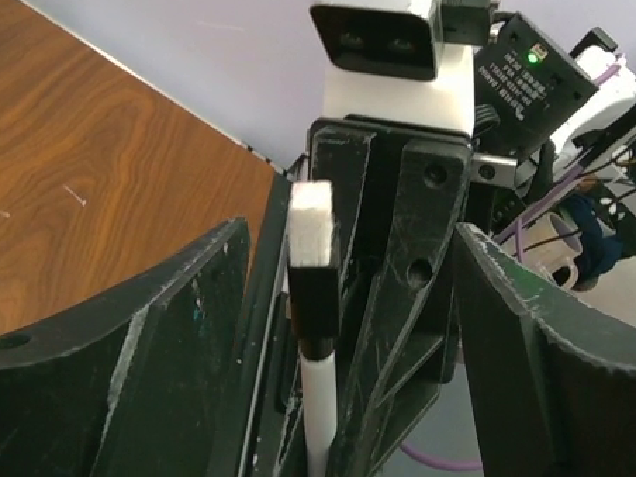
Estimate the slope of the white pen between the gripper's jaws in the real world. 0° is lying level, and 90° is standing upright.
52°
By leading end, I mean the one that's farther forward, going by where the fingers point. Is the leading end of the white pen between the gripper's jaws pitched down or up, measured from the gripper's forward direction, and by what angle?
up by 70°
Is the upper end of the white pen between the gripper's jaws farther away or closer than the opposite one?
closer
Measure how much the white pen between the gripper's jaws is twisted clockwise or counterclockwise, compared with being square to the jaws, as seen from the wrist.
0°
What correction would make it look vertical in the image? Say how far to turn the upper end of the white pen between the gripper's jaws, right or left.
turn it right by 3°
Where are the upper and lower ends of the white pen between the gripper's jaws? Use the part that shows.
column 308, row 181 and column 323, row 476
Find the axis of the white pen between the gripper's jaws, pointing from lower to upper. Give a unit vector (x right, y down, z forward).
x=-0.04, y=-0.79, z=-0.62
